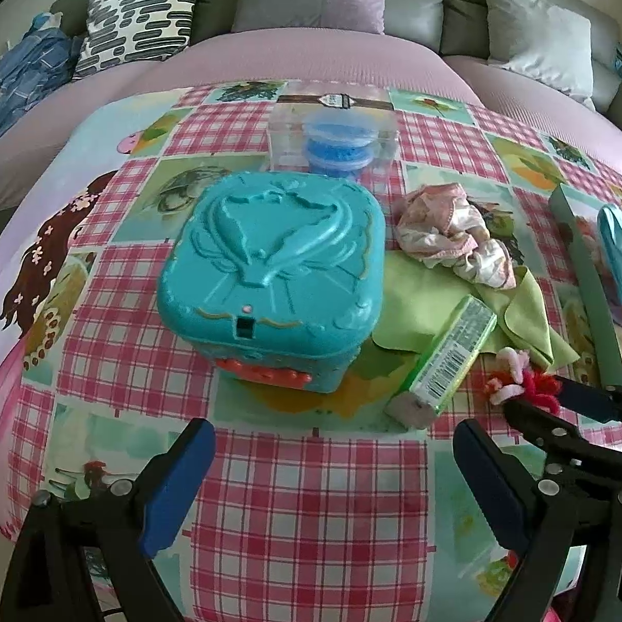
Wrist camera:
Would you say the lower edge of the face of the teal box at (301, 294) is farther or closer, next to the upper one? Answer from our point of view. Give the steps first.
Normal (right, down, forward): [-0.01, -0.40, -0.92]
Result: closer

